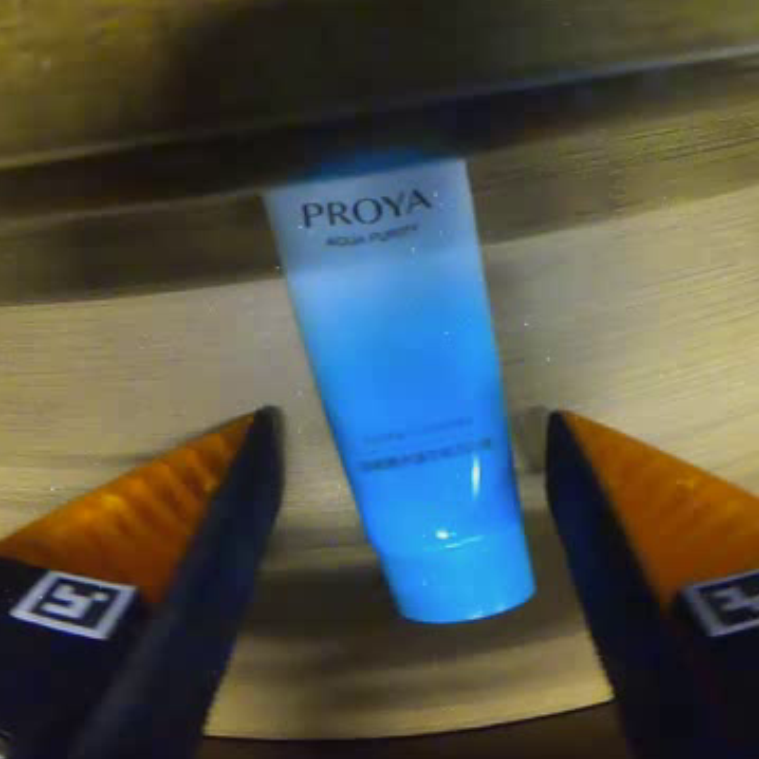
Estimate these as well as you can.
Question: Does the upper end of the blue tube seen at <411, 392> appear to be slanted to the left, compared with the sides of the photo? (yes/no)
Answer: yes

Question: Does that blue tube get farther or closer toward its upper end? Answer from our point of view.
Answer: closer

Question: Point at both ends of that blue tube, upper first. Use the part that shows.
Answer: <360, 158> and <466, 619>

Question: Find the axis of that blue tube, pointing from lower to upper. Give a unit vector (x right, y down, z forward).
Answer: (-0.19, -0.95, -0.25)

